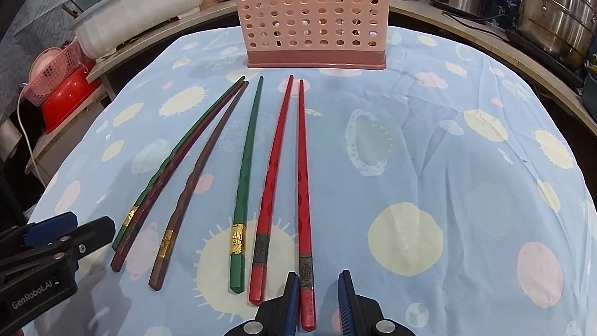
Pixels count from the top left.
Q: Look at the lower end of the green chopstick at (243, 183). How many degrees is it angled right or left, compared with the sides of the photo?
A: 7 degrees left
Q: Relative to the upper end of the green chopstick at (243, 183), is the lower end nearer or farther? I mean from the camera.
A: nearer
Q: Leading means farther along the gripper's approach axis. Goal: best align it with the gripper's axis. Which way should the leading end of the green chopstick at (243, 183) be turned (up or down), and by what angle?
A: turn it 43 degrees down
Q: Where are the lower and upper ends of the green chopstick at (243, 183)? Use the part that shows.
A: (236, 293) and (261, 76)
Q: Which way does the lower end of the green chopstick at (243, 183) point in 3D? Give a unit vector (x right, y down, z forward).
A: x=0.05, y=0.71, z=-0.70
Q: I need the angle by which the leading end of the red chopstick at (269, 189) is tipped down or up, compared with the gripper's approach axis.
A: 43 degrees up
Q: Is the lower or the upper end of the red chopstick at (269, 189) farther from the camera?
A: upper
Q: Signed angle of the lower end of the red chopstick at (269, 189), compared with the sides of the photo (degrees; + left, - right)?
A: 9
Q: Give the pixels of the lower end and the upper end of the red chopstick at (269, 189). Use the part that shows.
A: (255, 305) and (292, 75)
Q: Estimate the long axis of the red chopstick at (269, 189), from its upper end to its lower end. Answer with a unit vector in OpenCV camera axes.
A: x=-0.06, y=0.72, z=-0.69
